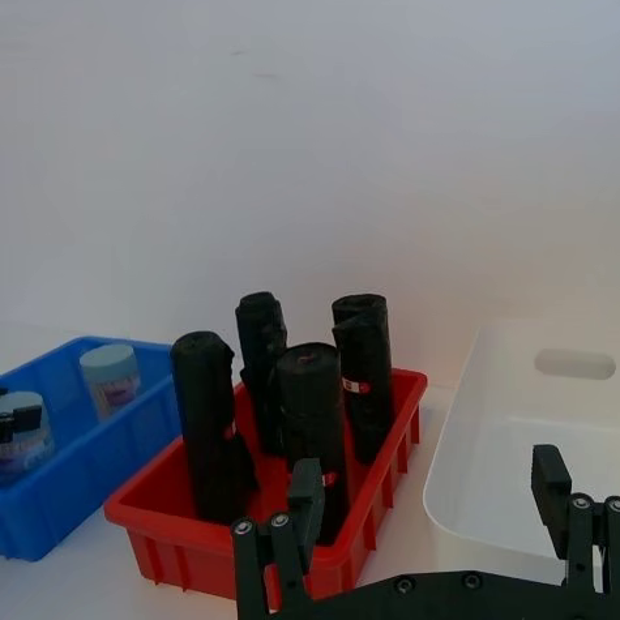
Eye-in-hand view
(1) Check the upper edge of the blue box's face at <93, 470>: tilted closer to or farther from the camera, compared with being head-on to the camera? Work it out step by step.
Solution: Normal (right, down, forward): [0.91, 0.16, -0.39]
Result: closer
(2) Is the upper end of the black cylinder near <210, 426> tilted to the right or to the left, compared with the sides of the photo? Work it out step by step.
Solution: Ends: upper <195, 332>; lower <227, 524>
Result: left
